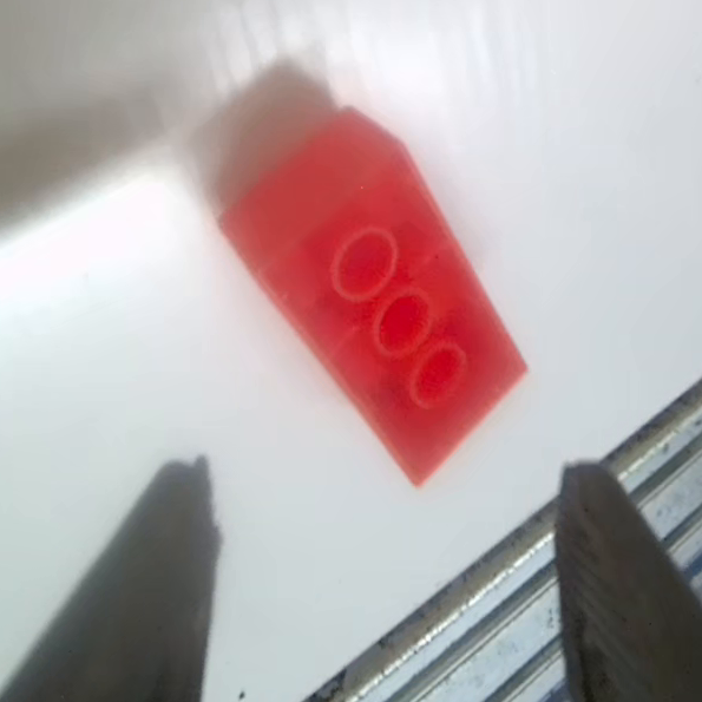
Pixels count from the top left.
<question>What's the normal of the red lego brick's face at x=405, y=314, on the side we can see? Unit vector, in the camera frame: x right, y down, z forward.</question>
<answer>[0.43, 0.51, -0.75]</answer>
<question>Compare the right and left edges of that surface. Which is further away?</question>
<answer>Right.</answer>
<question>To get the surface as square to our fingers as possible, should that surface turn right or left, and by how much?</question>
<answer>Turn it 28 degrees left.</answer>
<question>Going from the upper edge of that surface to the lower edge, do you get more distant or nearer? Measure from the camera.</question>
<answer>More distant.</answer>
